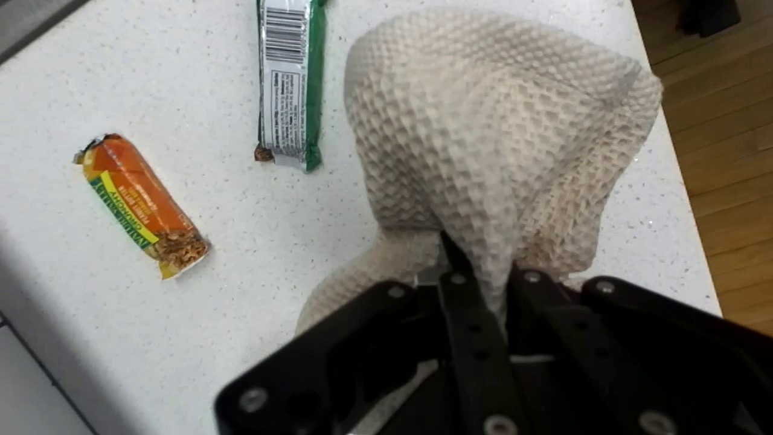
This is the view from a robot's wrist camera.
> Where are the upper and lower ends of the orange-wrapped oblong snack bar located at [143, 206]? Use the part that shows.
[94, 140] and [187, 267]
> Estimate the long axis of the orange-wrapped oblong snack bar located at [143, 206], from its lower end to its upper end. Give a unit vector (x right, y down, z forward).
[-0.48, -0.84, -0.25]
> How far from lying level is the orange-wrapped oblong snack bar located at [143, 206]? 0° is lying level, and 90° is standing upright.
0°
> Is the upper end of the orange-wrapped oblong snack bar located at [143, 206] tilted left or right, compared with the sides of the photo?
Left
